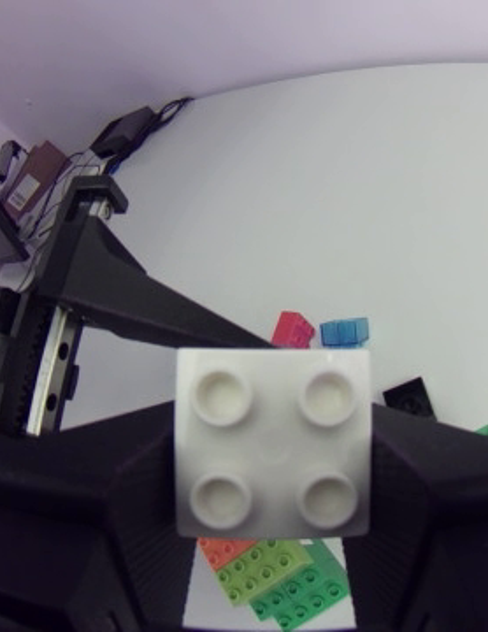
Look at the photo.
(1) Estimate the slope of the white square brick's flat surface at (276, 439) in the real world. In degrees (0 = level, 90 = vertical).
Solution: 40 degrees
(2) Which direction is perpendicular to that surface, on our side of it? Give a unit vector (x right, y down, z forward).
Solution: x=-0.05, y=-0.13, z=-0.99
